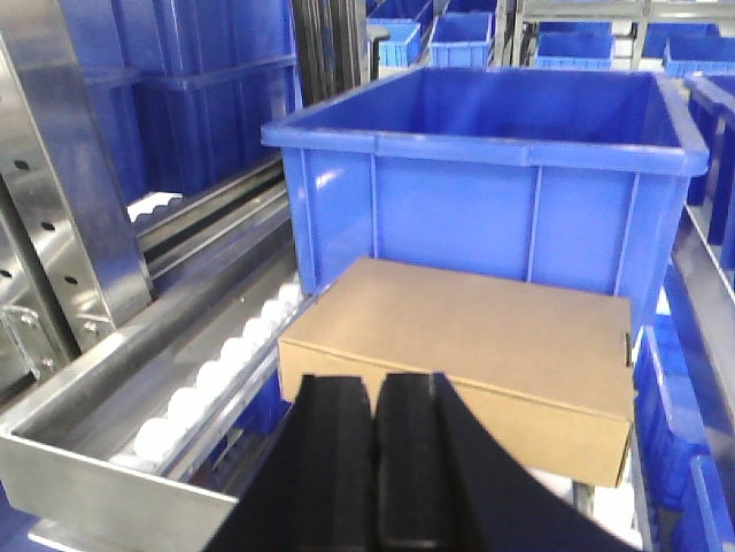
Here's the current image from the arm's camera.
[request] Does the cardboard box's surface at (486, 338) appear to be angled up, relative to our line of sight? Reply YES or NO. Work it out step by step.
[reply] Normal (right, down, forward): (-0.05, -0.89, -0.46)
Result: YES
